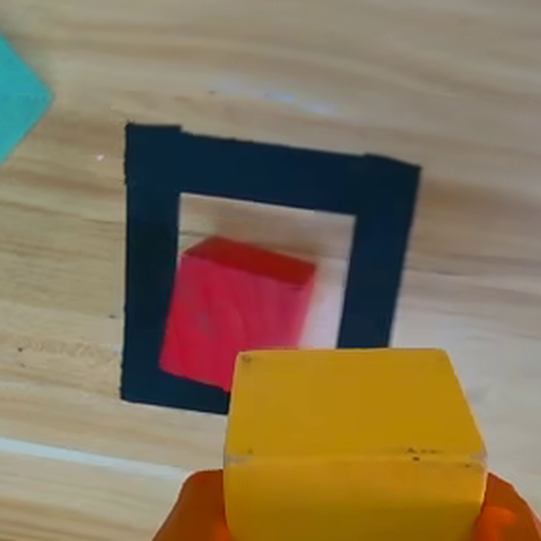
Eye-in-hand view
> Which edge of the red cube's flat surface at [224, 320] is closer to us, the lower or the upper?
The upper edge
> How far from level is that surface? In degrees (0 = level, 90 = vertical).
5°
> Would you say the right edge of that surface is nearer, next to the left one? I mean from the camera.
Yes
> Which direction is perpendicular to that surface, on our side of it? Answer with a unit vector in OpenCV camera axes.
(-0.23, 0.12, -0.97)
